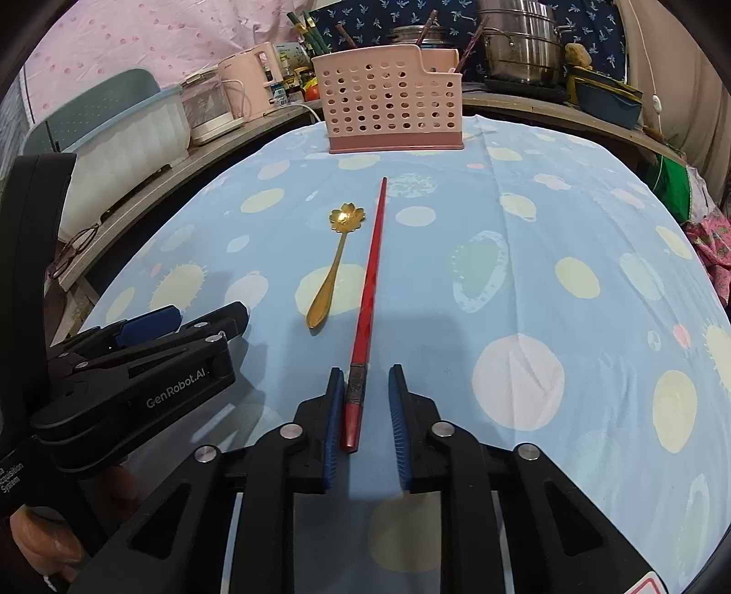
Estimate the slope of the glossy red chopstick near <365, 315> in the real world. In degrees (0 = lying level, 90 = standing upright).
1 degree
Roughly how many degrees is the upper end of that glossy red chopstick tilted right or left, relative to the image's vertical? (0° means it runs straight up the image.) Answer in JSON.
{"direction": "right", "degrees": 8}
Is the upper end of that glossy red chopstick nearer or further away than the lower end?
Further away
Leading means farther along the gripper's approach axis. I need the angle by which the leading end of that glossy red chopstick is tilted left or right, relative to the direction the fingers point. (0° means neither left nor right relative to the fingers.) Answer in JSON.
{"direction": "right", "degrees": 7}
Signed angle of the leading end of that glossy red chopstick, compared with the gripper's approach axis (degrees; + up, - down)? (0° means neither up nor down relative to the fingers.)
35
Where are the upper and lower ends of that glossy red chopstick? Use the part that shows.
<385, 177> and <346, 453>
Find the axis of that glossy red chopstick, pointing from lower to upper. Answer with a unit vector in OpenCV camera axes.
x=0.11, y=-0.73, z=0.67
